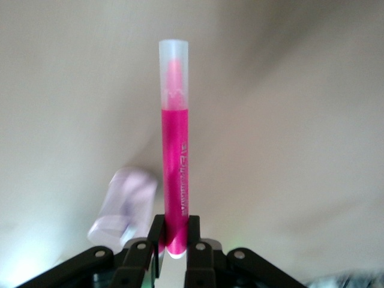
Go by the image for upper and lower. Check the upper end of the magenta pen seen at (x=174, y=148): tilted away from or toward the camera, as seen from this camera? toward
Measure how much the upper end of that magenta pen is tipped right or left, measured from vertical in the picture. 1° left
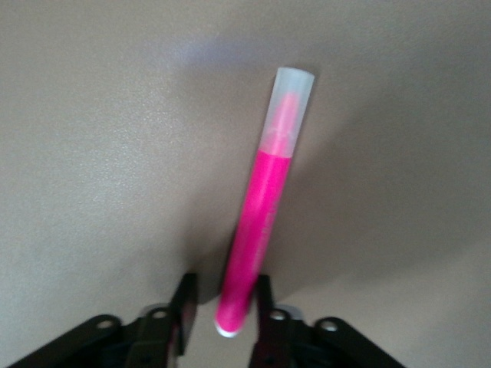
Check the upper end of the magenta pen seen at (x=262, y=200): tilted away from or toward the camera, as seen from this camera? toward
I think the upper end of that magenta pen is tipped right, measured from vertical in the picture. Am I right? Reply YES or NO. YES
